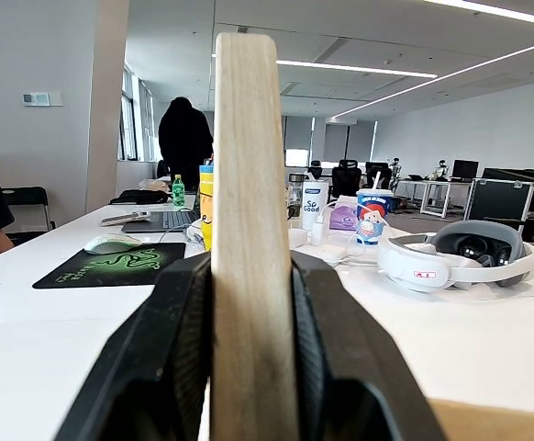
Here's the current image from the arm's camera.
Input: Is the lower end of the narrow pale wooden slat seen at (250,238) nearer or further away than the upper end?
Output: nearer
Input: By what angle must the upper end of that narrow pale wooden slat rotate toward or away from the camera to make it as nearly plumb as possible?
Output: turn it 34 deg toward the camera
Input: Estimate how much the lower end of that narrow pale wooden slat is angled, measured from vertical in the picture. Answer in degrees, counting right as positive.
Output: 2
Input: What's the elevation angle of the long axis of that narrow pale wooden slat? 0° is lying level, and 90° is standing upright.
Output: 56 deg
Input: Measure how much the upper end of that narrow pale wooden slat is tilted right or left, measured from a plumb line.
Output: 4 deg left
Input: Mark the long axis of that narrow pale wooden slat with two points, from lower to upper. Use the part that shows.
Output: (257,440) and (244,33)
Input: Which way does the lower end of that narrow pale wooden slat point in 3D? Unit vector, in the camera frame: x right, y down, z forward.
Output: [0.05, 0.92, -0.39]
